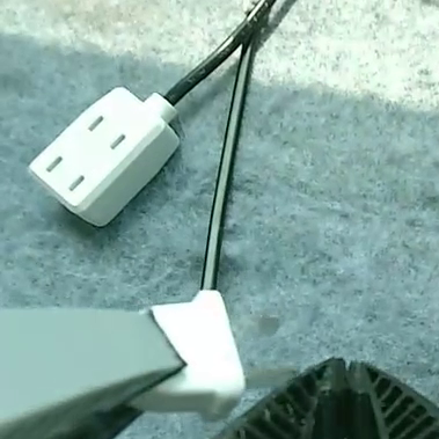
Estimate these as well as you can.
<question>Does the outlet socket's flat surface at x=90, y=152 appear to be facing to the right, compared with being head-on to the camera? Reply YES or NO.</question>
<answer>NO</answer>
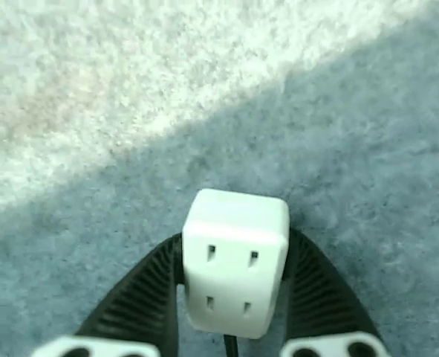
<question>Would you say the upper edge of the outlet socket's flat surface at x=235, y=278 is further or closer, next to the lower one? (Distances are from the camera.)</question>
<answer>closer</answer>
